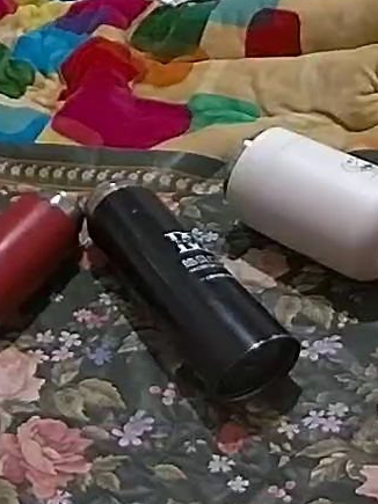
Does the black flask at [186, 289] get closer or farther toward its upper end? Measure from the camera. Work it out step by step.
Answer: Ends: upper [106, 187]; lower [270, 386]
Axis, lower to upper (right, down, forward): x=-0.50, y=-0.62, z=0.61
Result: Farther.
